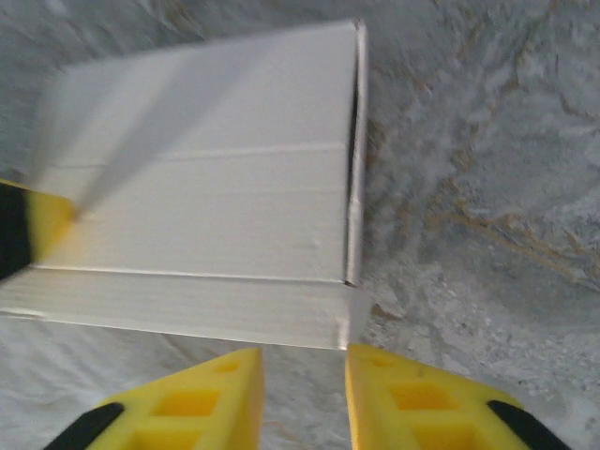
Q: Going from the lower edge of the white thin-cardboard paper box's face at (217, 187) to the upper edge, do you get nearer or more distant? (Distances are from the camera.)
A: More distant.
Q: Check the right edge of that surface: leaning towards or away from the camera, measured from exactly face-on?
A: Towards the camera.
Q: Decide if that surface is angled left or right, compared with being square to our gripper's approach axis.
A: Left.
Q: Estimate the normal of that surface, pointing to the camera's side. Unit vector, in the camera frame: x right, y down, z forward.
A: (-0.27, -0.27, -0.92)
